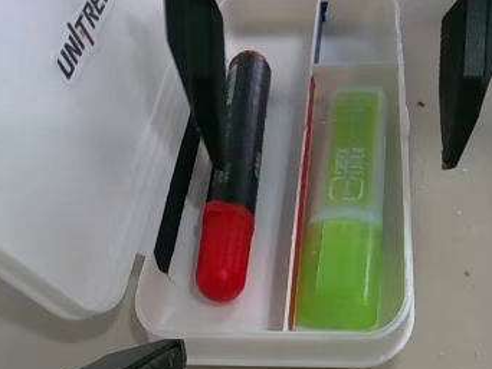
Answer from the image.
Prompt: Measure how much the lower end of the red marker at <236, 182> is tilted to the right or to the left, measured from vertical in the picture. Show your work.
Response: Ends: lower <218, 302>; upper <256, 52>
Result: 9° left

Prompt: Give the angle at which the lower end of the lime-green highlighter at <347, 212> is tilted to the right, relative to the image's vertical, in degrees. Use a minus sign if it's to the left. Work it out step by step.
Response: Ends: lower <334, 331>; upper <362, 85>
Result: -7

